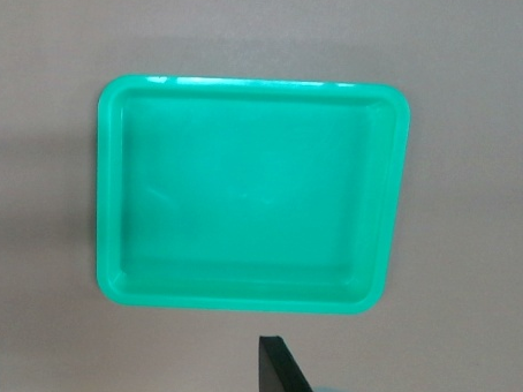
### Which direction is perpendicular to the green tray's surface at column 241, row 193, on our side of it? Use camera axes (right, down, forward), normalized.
x=0.19, y=0.25, z=-0.95

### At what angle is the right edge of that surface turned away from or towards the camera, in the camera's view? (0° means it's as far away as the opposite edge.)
Away by 9 degrees

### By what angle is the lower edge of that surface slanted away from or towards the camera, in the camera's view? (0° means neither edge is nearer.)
Away by 14 degrees

